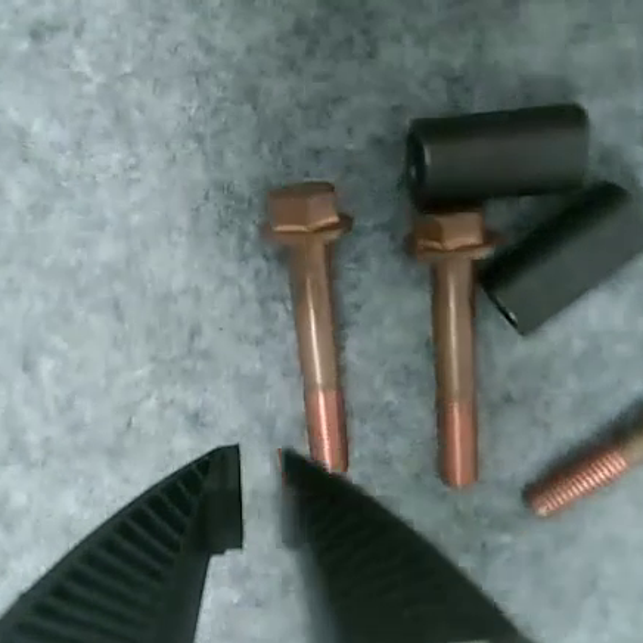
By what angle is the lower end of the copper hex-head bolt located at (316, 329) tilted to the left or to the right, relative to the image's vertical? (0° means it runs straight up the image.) To the right by 6°.
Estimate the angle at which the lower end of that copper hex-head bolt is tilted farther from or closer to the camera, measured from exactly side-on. Farther from the camera by 26°.
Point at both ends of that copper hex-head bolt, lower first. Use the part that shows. (330, 474) and (301, 182)
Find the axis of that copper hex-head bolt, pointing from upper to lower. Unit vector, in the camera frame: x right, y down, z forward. [0.09, 0.91, 0.40]
